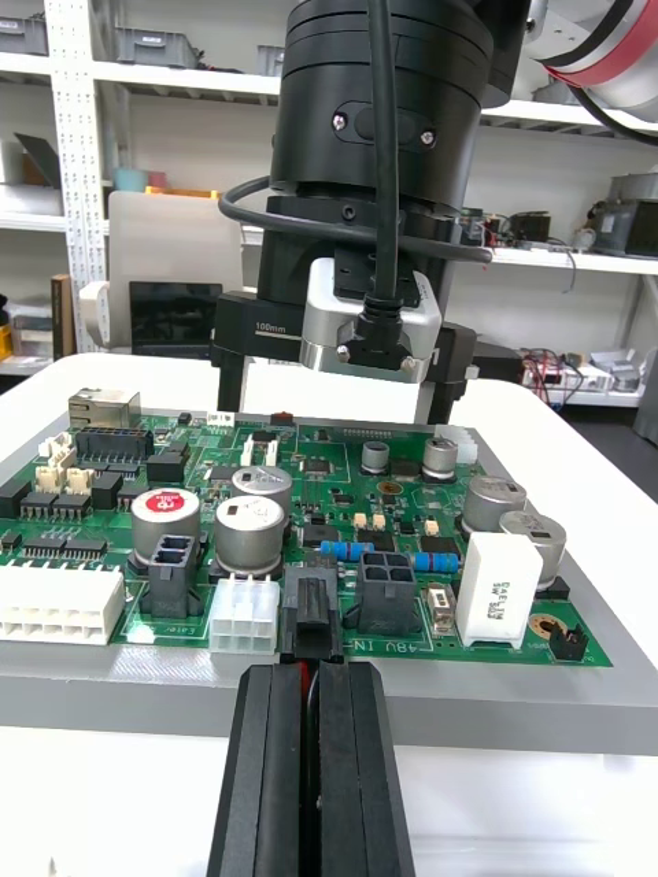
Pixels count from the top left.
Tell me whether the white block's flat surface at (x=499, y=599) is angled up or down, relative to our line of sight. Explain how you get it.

Normal (right, down, forward): [-0.01, 0.30, -0.95]
Result: down

